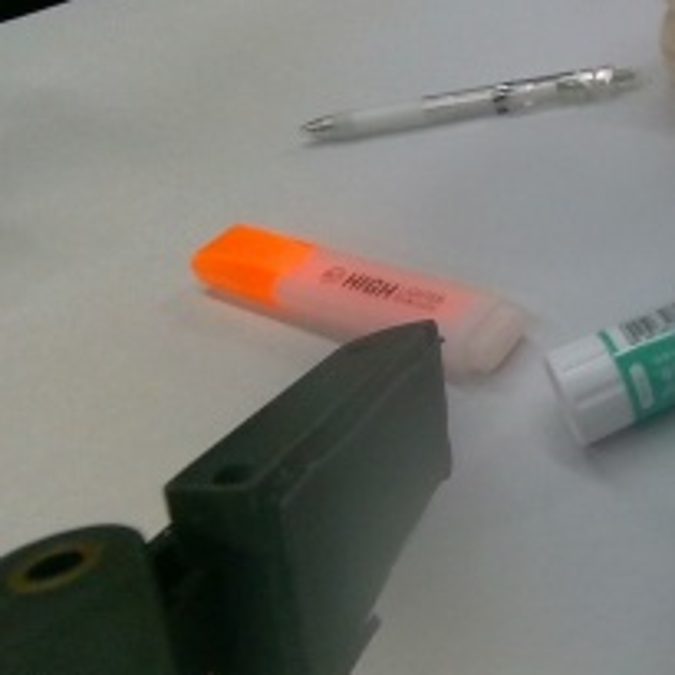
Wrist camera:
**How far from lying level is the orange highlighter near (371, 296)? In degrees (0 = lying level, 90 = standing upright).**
2 degrees.

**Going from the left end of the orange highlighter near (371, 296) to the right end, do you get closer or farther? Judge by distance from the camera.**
Closer.

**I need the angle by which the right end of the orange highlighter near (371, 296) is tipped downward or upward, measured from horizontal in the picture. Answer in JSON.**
{"direction": "down", "degrees": 14}

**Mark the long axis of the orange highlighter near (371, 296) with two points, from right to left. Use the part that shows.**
(520, 333) and (195, 254)

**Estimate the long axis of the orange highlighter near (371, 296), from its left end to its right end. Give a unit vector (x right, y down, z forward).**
[0.68, 0.21, -0.70]

